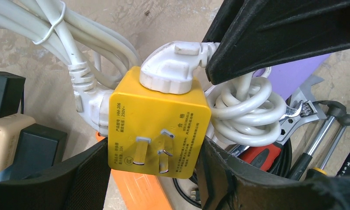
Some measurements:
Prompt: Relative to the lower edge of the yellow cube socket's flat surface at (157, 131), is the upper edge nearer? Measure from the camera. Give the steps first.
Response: Normal (right, down, forward): x=0.03, y=0.44, z=-0.90
Result: Yes

